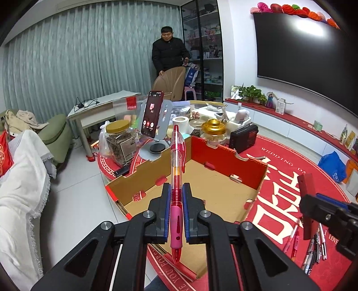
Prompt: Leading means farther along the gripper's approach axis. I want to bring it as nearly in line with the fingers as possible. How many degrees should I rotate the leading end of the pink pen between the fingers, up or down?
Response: turn it 42 degrees down

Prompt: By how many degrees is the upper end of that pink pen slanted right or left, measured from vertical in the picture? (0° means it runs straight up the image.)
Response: 1 degree right

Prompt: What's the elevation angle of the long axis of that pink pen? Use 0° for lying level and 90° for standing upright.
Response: 24 degrees

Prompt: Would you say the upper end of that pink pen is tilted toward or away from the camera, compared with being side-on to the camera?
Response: away from the camera

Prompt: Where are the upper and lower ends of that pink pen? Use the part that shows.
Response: x=178, y=124 and x=175, y=263

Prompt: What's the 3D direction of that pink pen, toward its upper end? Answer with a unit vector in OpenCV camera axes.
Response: [0.01, -0.81, 0.59]

